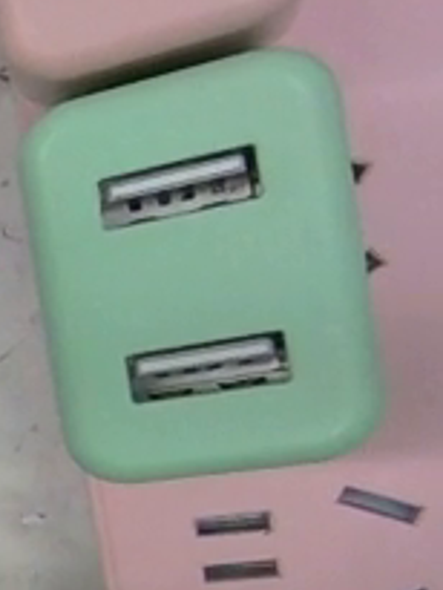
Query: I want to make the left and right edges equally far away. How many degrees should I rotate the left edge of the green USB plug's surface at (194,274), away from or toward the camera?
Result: Turn it 2 degrees away from the camera.
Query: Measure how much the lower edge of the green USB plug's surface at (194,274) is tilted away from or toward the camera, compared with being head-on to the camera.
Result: 2 degrees away.
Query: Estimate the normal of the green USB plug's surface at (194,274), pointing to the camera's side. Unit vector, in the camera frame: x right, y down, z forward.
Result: x=0.05, y=0.06, z=-1.00
